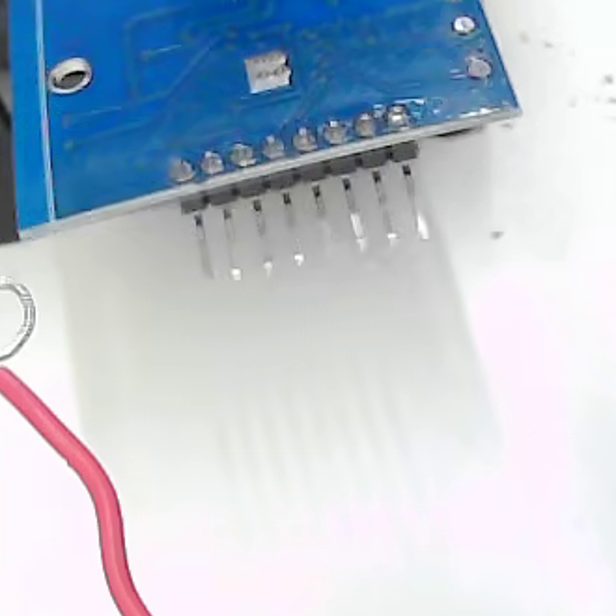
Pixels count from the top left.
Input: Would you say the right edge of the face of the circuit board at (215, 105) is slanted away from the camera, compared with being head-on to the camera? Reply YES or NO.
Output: NO
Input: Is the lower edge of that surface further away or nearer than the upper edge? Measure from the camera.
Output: nearer
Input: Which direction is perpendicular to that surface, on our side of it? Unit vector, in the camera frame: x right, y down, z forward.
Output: x=-0.15, y=-0.47, z=-0.87
